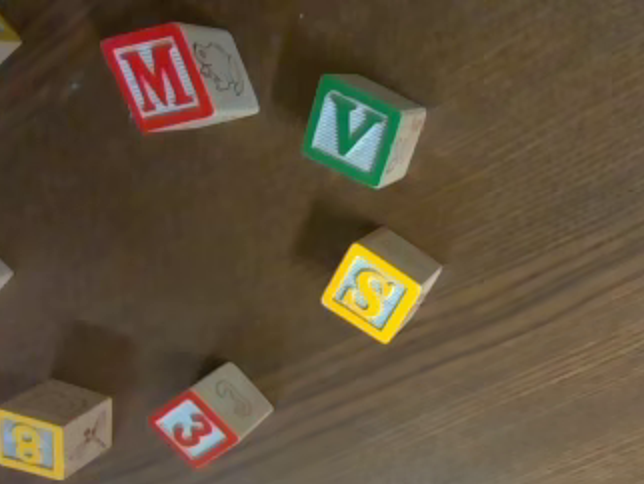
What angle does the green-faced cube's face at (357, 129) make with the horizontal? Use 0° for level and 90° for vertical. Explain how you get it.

Normal (right, down, forward): (-0.42, 0.24, -0.88)
Up: (-0.41, 0.25, -0.88)
Result: 1°

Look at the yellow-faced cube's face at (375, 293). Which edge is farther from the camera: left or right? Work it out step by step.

Normal (right, down, forward): (-0.42, 0.23, -0.88)
Result: left

